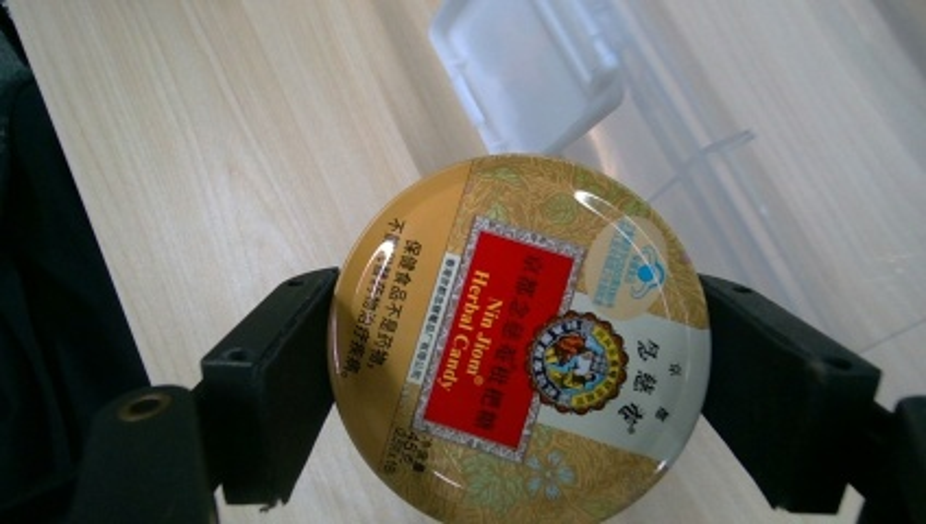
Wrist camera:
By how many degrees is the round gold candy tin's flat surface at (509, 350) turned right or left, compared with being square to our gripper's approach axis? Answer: Left by 3 degrees.
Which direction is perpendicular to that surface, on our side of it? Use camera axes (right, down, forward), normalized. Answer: [-0.04, -0.06, -1.00]
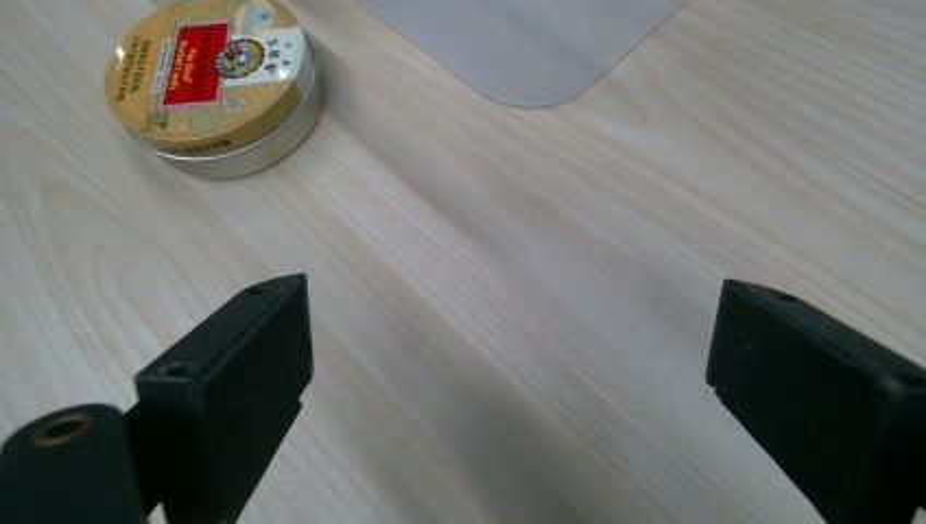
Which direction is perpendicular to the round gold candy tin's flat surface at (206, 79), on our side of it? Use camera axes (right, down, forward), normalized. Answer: [-0.04, -0.39, -0.92]
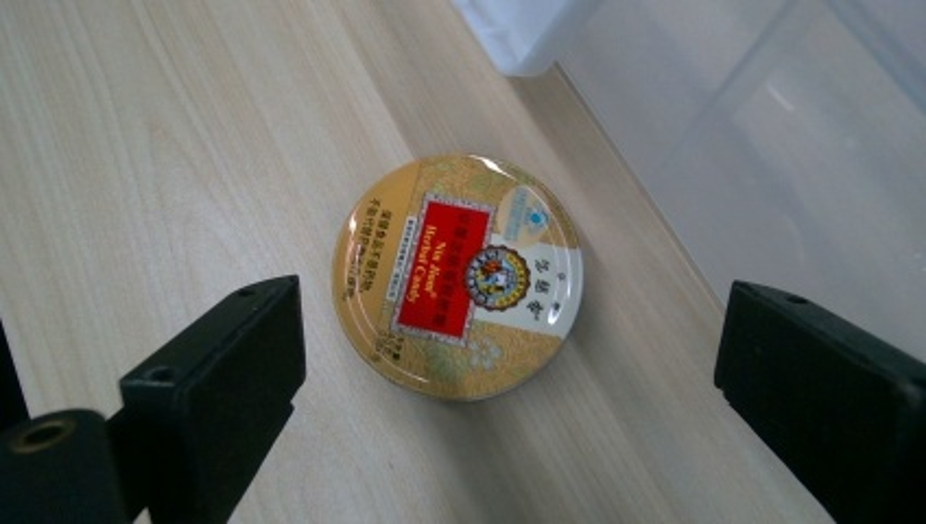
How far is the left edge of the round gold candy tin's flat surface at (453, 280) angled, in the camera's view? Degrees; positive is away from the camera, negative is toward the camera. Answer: 3
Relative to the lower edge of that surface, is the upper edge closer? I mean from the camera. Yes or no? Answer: No.
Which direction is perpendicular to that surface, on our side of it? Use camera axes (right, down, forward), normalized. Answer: [-0.03, -0.24, -0.97]
